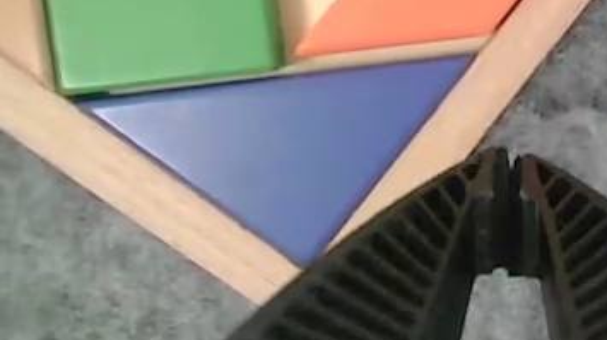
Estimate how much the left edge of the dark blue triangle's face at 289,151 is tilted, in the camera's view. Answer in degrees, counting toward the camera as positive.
-11

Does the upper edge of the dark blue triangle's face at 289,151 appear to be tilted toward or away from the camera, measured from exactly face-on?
toward the camera

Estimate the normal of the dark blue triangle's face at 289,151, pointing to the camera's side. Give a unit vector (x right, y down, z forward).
(-0.18, 0.17, -0.97)

